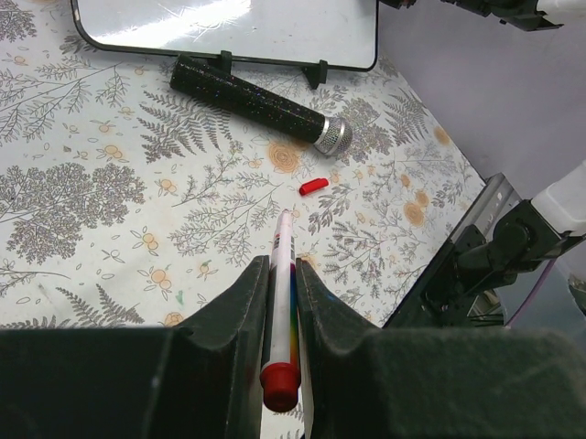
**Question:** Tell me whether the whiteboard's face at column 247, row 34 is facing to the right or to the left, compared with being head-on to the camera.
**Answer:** right

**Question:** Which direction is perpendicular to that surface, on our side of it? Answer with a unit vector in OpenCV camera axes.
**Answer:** [0.57, 0.16, -0.81]

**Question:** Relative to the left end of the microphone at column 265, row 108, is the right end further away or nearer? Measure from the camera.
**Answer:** further away

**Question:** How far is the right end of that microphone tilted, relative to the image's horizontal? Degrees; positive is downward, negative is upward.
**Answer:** 22

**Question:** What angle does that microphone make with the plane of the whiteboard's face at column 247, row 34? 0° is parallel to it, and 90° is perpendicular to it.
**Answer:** 16°

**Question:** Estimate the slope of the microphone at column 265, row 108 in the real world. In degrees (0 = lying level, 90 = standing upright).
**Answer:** 3°

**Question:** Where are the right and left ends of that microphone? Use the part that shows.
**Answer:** column 350, row 143 and column 173, row 71

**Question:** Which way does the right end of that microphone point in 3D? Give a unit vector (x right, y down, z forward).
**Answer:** [0.89, 0.28, 0.35]

